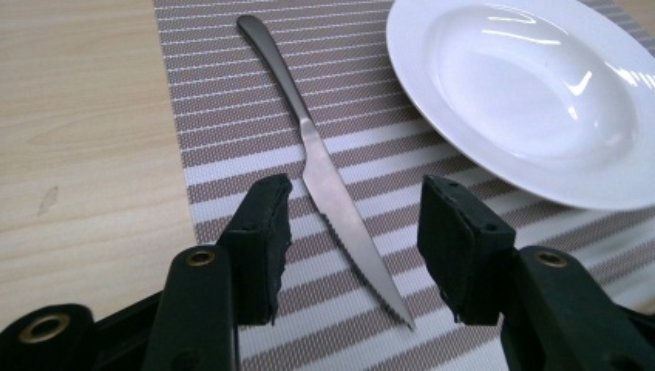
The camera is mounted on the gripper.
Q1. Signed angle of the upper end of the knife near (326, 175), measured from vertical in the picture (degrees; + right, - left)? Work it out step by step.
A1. Ends: upper (251, 11); lower (398, 335)
Result: -24

